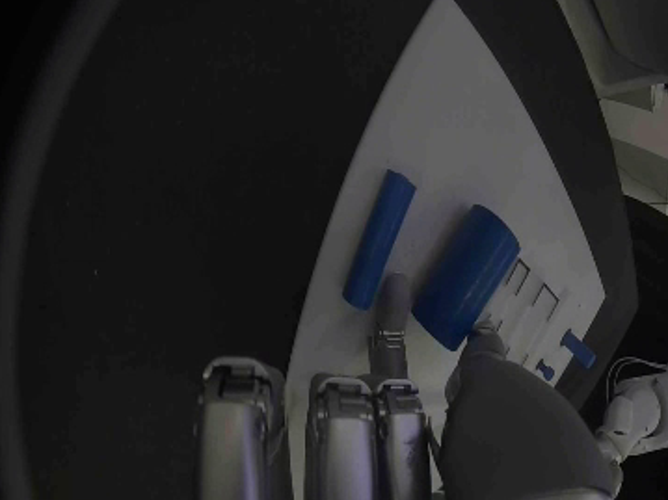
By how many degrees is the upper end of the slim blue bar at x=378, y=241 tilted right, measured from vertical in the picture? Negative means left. 20
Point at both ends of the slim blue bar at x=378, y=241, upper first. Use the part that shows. x=403, y=176 and x=355, y=306
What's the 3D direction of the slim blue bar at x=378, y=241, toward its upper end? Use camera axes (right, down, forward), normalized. x=0.36, y=-0.91, z=-0.20
